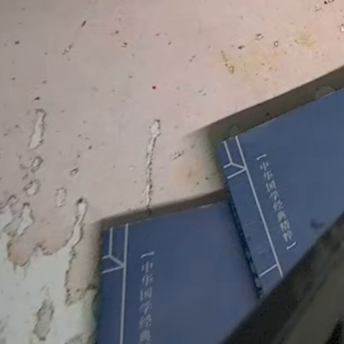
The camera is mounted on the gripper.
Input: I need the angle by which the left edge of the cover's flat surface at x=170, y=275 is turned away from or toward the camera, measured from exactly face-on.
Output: 5 deg toward the camera
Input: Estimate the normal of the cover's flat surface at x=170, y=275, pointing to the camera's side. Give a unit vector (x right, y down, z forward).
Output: x=0.09, y=-0.18, z=-0.98
